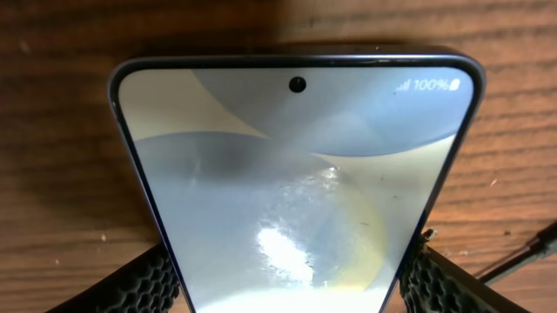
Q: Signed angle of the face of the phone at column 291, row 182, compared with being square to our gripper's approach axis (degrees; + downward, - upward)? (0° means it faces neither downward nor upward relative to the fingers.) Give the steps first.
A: Normal (right, down, forward): (0.01, 0.53, -0.85)
Fingers: (0.01, -0.44, 0.90)
Result: 6
